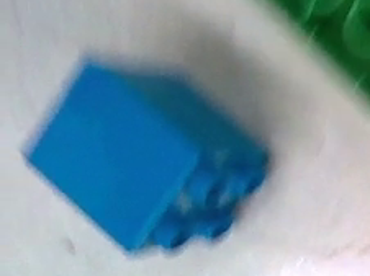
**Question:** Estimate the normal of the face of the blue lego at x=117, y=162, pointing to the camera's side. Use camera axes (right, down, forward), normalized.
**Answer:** (-0.59, -0.01, -0.81)

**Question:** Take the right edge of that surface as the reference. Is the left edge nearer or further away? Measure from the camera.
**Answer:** Further away.

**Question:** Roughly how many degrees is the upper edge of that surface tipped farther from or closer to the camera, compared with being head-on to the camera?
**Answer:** Closer by 2 degrees.

